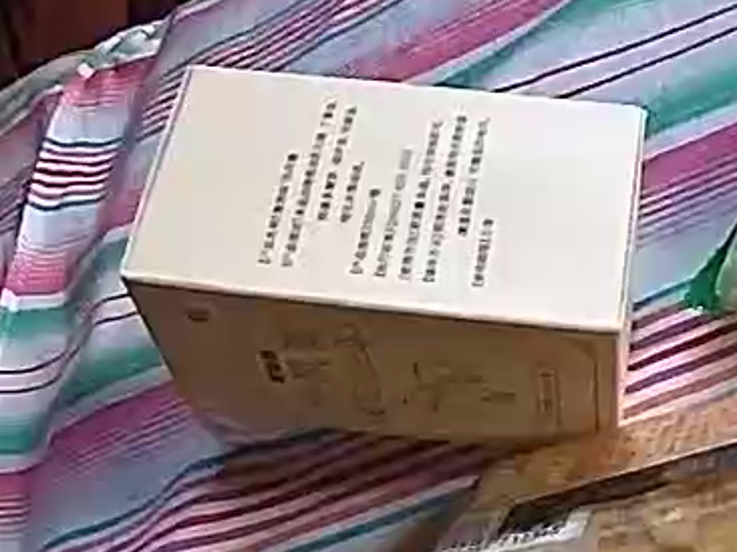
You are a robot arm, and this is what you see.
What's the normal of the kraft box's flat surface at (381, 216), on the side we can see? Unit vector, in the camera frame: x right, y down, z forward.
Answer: (-0.15, -0.51, -0.85)
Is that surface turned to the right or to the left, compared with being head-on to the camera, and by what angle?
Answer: 9° left
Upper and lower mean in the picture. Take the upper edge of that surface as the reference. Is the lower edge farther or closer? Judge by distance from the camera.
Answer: Closer
